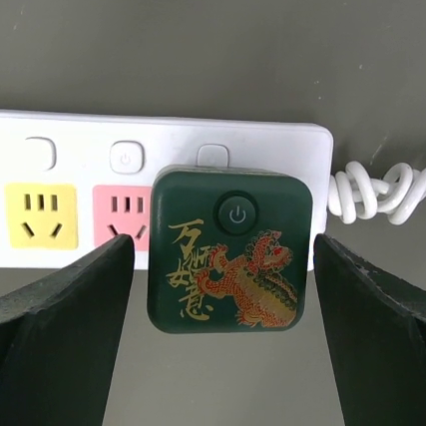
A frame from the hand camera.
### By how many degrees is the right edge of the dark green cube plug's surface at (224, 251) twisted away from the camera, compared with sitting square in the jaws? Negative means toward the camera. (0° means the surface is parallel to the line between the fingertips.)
6

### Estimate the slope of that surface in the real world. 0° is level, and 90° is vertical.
4°

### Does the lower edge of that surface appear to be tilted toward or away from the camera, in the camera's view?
away

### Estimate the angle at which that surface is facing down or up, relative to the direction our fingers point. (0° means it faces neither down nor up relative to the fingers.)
40° up

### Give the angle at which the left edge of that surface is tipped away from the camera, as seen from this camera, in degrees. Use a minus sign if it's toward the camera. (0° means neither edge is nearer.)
-6

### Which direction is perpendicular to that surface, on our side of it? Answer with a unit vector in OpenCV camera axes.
[0.06, 0.22, -0.97]

